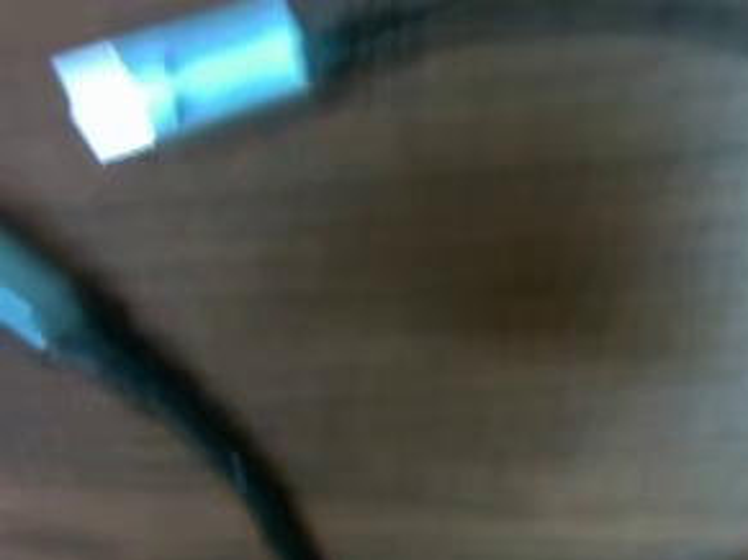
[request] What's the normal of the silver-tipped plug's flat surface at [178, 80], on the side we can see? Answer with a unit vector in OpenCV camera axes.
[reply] (-0.32, 0.07, -0.94)
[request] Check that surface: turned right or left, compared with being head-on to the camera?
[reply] left
